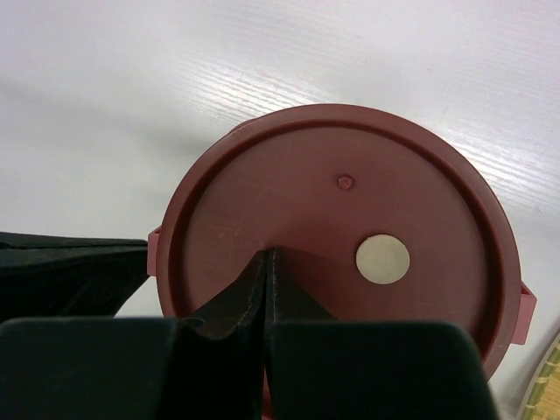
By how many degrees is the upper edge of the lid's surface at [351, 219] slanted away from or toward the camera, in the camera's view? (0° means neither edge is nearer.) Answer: 11 deg toward
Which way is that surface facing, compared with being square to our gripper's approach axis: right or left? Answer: left
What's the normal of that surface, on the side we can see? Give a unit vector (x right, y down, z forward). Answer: (-0.22, 0.16, -0.96)
